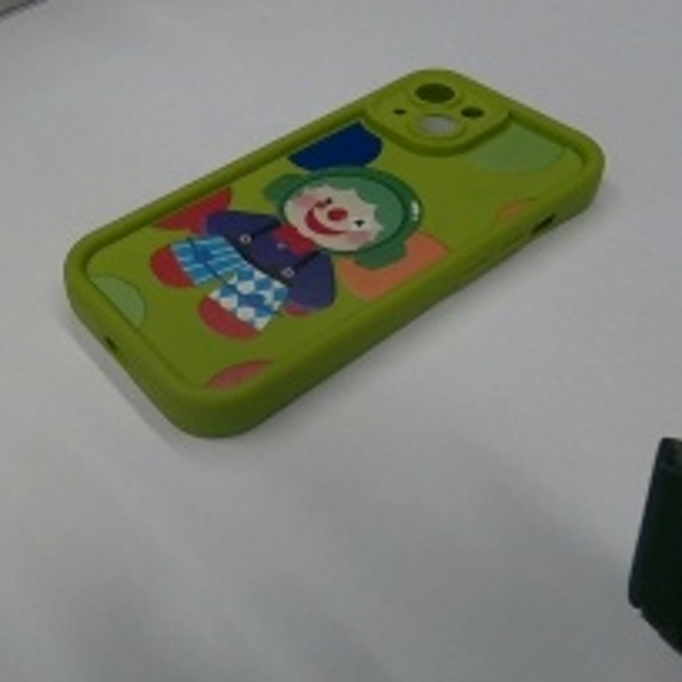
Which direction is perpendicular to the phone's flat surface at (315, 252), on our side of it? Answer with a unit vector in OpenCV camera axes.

(0.05, -0.66, -0.75)

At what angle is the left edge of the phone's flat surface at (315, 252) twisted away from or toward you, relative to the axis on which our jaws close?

6 degrees away.

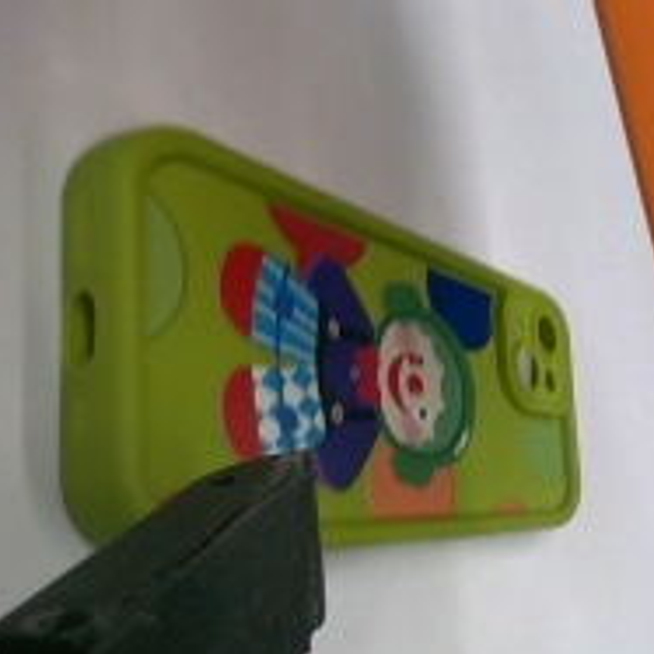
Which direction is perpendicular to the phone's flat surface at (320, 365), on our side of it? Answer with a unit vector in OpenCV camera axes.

(0.71, -0.18, -0.68)

